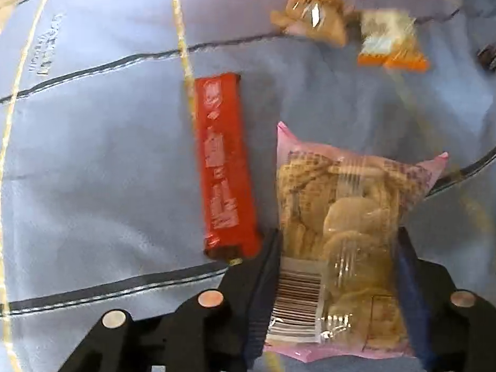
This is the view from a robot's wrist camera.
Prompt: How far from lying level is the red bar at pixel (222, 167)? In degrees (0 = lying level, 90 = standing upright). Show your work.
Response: Ends: upper (212, 74); lower (238, 258)
Axis, lower to upper (right, down, forward): (-0.17, -0.88, 0.44)
Up: (0.00, -0.42, -0.91)
Result: 1 degree

